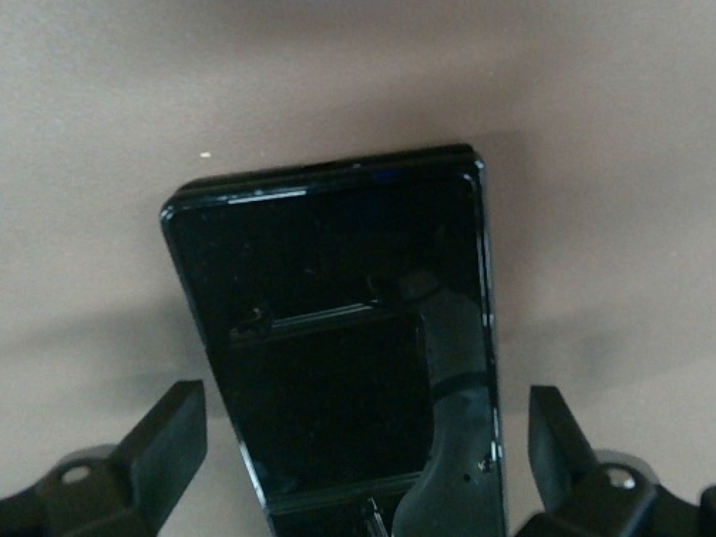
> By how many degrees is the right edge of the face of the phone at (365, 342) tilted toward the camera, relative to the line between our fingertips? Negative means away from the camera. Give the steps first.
Normal (right, down, forward): x=-0.01, y=0.50, z=-0.87
Line between the fingertips: x=1.00, y=-0.01, z=-0.09
Result: -3
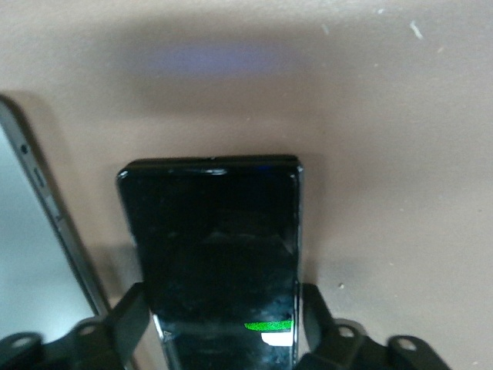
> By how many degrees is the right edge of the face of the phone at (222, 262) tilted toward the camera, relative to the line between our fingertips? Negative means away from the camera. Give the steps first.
Normal (right, down, forward): x=-0.06, y=0.42, z=-0.91
Line between the fingertips: x=1.00, y=-0.01, z=0.00
Result: 4
